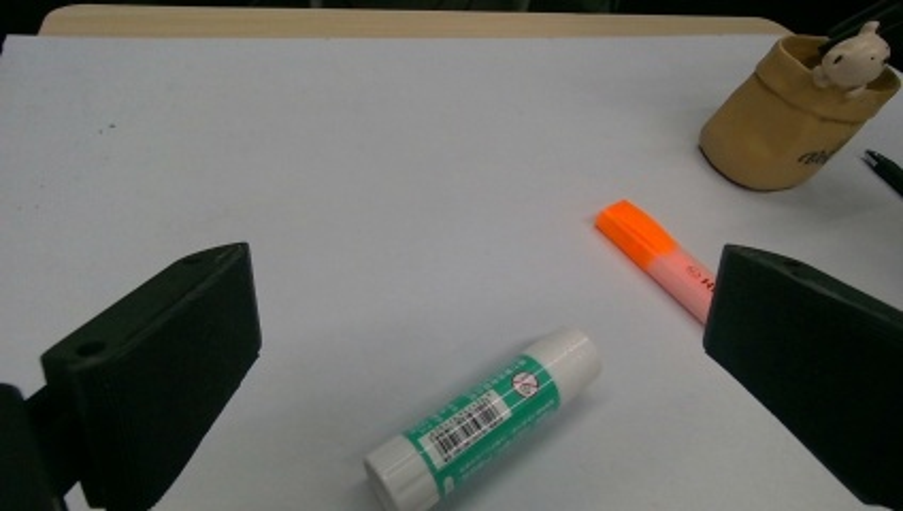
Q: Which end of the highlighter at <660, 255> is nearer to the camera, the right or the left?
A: right
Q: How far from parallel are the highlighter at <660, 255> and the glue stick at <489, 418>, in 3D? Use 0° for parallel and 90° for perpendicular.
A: 86°
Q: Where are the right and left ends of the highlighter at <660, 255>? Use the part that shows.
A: <719, 310> and <607, 206>
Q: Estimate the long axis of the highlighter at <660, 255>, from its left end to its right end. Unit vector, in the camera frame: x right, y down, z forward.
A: [0.53, 0.69, -0.48]
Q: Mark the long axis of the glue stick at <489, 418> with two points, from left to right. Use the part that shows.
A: <378, 496> and <592, 344>
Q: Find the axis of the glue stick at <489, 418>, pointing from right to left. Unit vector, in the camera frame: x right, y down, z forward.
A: [-0.80, 0.37, -0.48]
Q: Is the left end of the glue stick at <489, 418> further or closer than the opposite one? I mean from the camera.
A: closer
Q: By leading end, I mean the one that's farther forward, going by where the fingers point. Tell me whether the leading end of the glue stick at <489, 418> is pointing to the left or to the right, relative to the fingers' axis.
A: right
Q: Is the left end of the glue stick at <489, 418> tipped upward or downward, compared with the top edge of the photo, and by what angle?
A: 35° down
